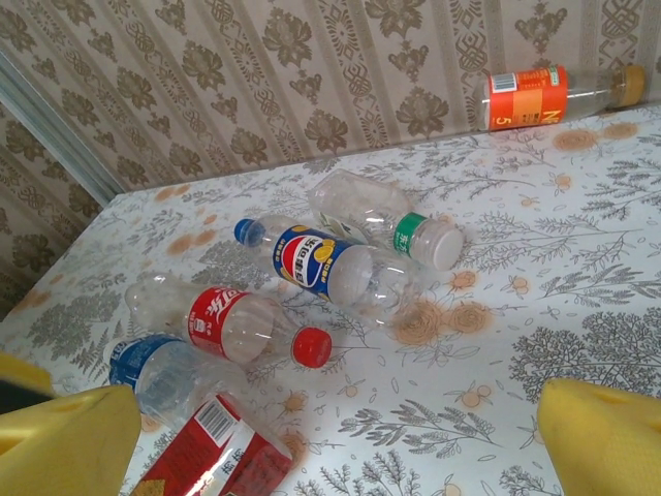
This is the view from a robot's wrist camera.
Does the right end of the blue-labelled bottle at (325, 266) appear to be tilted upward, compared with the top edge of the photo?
nope
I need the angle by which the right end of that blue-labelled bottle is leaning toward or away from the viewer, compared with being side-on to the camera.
toward the viewer by 44°
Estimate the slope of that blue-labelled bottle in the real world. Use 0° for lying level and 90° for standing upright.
1°
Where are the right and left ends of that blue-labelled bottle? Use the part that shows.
(414, 306) and (236, 225)
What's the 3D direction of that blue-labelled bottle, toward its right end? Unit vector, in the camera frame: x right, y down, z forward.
[0.69, 0.28, -0.66]
